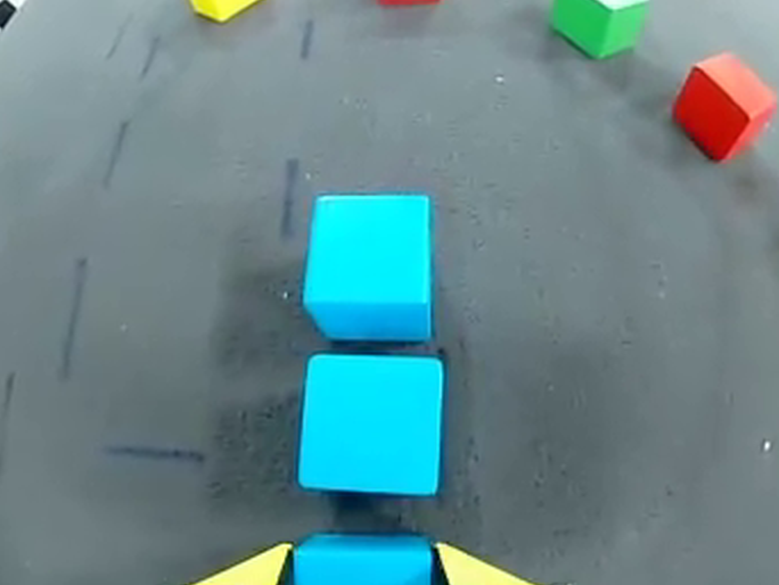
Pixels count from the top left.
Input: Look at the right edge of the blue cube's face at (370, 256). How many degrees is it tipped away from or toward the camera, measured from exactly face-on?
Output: toward by 6 deg
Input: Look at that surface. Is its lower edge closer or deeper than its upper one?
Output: closer
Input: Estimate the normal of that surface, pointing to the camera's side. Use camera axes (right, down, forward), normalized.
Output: [-0.06, -0.38, -0.92]
